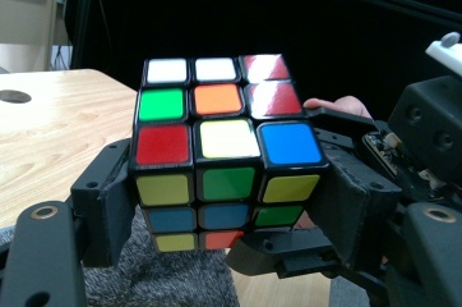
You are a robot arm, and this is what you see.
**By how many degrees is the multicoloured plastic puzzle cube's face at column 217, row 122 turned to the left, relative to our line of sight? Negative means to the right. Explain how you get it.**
Normal (right, down, forward): [0.07, -0.62, -0.78]
Result: -2

